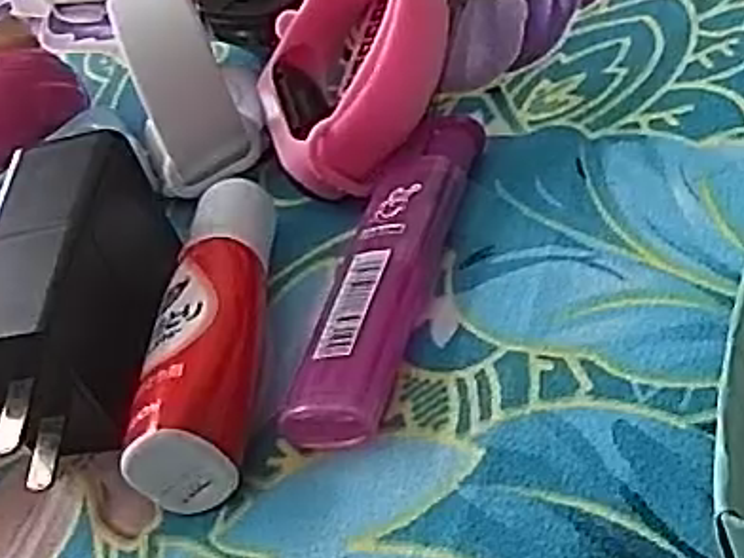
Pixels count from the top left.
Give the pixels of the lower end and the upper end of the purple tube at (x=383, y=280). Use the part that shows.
(x=319, y=455) and (x=455, y=109)
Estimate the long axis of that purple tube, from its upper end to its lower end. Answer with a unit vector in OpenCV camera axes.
x=-0.30, y=0.71, z=-0.63
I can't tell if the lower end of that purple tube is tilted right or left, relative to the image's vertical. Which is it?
Left.
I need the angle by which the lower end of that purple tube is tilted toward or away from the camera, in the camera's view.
41 degrees toward the camera.
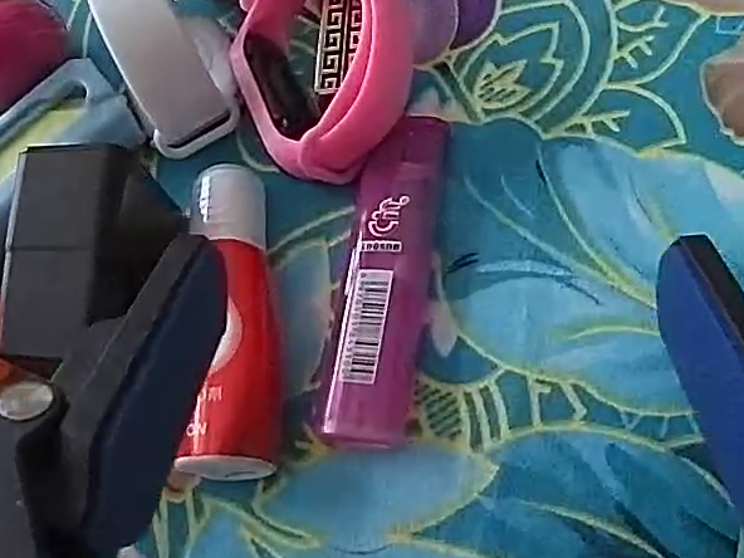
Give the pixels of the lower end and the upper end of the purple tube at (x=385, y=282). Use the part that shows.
(x=355, y=449) and (x=416, y=114)
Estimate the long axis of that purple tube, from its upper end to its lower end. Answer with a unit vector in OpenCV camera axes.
x=-0.18, y=0.92, z=-0.34
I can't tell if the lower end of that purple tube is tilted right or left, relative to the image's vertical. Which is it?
Left.
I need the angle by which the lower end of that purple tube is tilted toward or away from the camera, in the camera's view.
21 degrees toward the camera.
